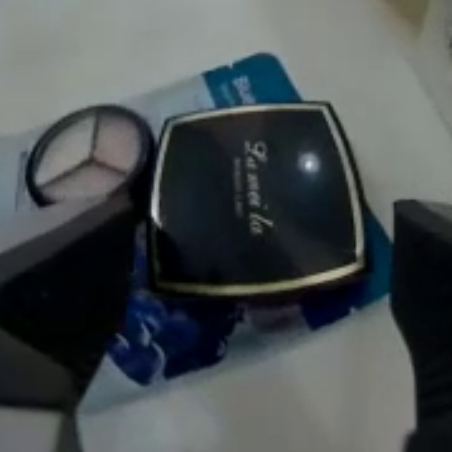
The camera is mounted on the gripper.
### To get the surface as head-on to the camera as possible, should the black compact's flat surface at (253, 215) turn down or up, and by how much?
Turn it 19° down.

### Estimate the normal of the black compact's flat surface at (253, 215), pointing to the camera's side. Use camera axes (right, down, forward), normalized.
[-0.12, -0.30, -0.95]

